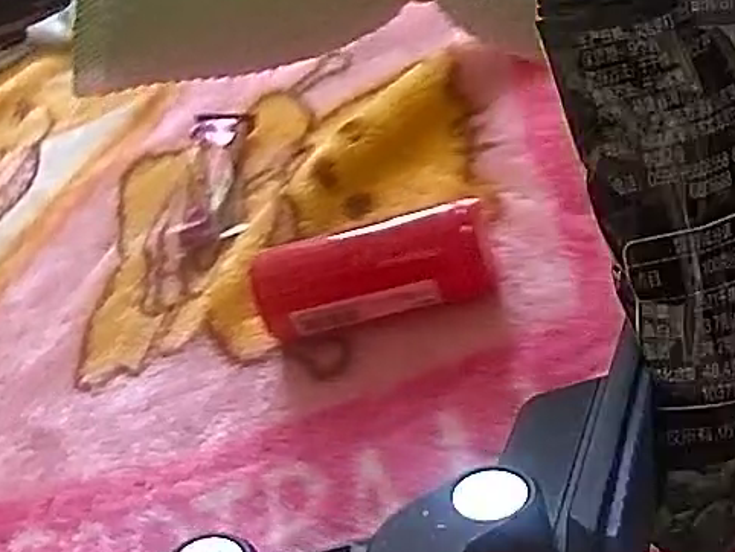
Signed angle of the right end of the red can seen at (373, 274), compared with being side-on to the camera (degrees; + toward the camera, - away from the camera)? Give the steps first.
Ends: right (491, 243); left (255, 305)
Axis, left to right (right, down, forward): (0.93, -0.26, -0.25)
Result: 14
